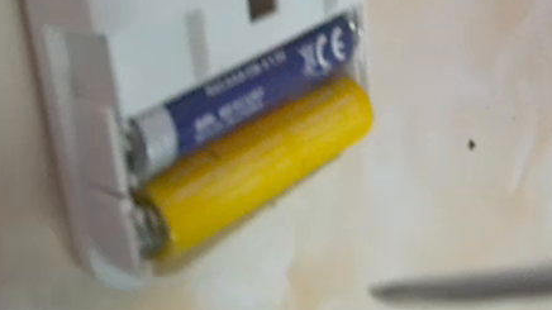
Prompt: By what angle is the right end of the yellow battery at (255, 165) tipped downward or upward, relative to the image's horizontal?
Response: 32 deg upward

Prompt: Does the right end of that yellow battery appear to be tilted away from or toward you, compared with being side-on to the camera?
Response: away from me

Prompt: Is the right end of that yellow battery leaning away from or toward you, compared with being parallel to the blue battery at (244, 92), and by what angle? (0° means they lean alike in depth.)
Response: 1 deg toward me

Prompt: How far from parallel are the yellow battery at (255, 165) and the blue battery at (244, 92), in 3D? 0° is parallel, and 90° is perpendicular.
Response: 1 deg

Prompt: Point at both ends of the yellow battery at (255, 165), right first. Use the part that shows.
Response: (368, 96) and (139, 237)

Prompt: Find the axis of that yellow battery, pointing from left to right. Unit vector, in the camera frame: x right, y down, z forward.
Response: (0.71, -0.41, 0.57)

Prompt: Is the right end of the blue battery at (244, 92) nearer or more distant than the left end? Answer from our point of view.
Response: more distant

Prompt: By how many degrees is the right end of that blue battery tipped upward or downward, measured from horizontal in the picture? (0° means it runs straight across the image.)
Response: 27 deg upward

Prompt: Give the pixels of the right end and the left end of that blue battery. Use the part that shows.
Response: (362, 31) and (123, 155)

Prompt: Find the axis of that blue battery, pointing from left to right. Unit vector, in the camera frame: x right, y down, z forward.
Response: (0.71, -0.40, 0.59)

